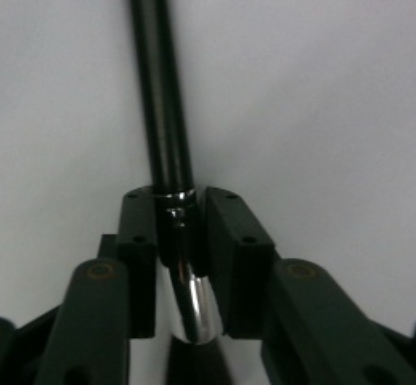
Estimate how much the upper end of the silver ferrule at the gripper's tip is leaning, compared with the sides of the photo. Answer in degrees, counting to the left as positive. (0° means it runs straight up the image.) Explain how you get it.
Ends: upper column 176, row 192; lower column 196, row 344
Result: 8
